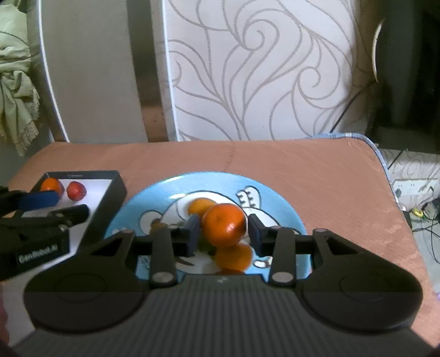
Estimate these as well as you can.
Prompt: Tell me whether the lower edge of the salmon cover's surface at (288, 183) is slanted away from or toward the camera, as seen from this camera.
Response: toward

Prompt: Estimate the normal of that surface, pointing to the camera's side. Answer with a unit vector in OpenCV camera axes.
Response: (-0.03, -0.77, -0.64)

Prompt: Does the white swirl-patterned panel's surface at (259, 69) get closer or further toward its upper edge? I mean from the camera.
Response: closer

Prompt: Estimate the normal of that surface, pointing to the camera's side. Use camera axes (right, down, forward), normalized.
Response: (-0.07, 0.64, -0.76)

